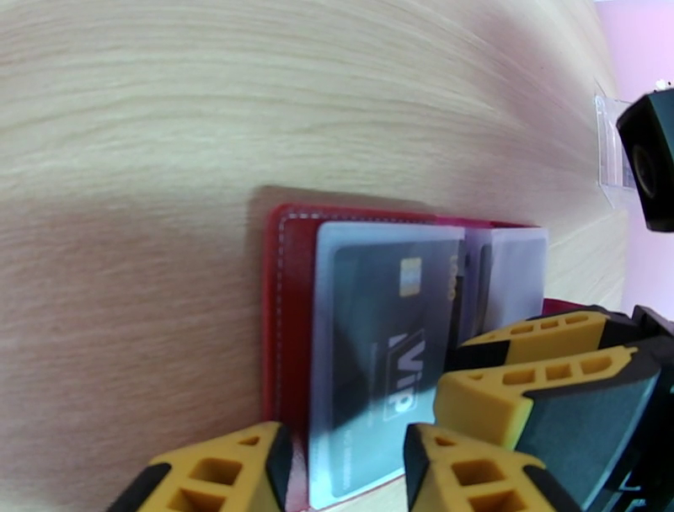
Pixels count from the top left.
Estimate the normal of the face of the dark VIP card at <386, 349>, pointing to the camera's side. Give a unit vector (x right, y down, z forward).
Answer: x=0.55, y=0.12, z=-0.83
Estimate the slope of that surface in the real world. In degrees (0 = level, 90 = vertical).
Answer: 1°.
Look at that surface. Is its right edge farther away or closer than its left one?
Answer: Farther away.
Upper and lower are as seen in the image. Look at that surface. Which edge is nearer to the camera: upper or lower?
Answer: Upper.
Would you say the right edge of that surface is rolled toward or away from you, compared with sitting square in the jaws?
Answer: Away.
